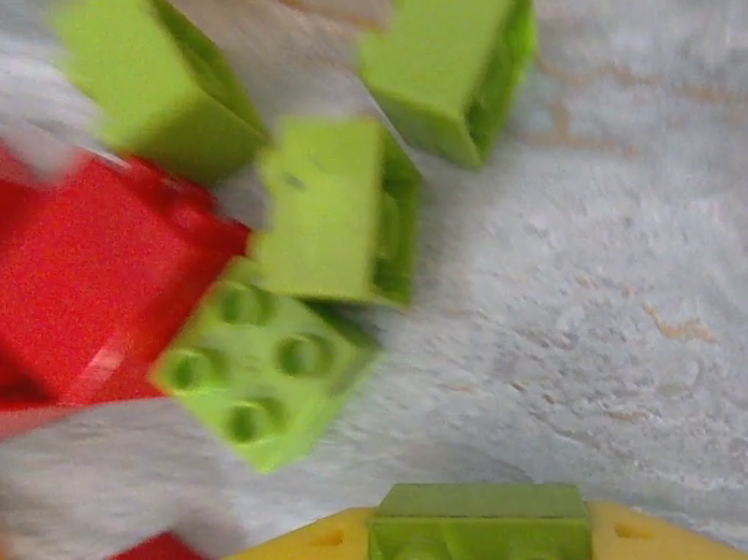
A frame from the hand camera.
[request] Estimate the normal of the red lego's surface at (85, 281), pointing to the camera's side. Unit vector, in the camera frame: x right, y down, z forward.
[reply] (-0.29, -0.12, -0.95)
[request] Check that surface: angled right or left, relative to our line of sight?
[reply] Left
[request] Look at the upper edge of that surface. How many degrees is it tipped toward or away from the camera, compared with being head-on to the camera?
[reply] 8° away from the camera
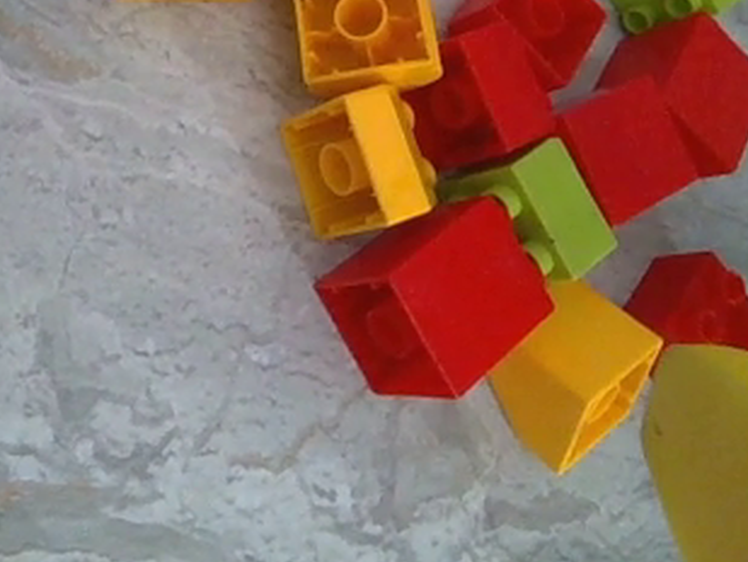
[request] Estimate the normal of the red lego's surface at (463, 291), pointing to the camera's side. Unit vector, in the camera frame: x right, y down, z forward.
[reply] (0.57, -0.09, -0.82)
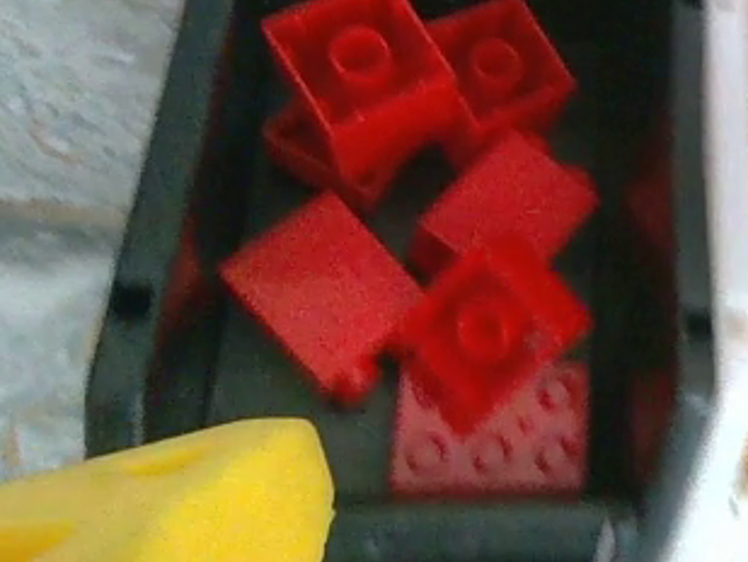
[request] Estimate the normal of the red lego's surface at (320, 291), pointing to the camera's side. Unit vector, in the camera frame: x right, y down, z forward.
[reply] (0.05, -0.25, -0.97)
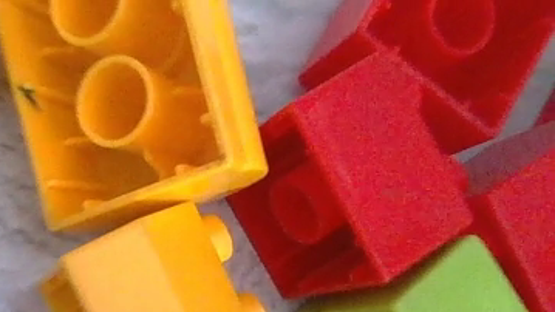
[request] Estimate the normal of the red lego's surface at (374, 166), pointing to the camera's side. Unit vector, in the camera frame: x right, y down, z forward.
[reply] (0.45, -0.28, -0.85)
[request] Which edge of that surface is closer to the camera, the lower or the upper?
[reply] The lower edge
